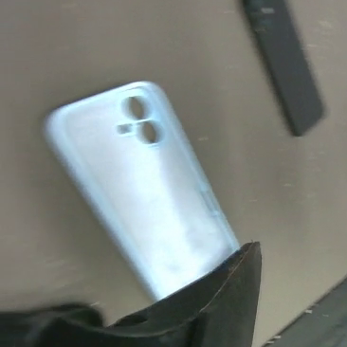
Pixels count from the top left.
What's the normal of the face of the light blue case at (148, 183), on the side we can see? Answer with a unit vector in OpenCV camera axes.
(0.55, -0.11, -0.83)
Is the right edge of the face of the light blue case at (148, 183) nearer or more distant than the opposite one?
more distant
